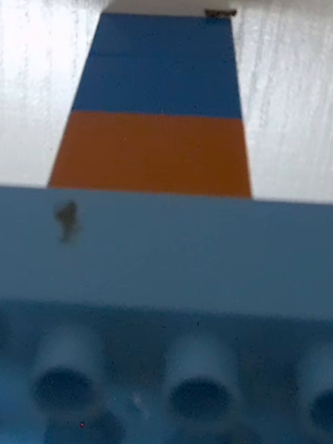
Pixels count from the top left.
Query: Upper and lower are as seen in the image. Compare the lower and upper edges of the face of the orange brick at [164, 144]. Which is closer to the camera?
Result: lower
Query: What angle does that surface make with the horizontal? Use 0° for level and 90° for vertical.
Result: 85°
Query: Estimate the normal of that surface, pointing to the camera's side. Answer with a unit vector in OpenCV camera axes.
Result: (0.03, -0.70, -0.72)
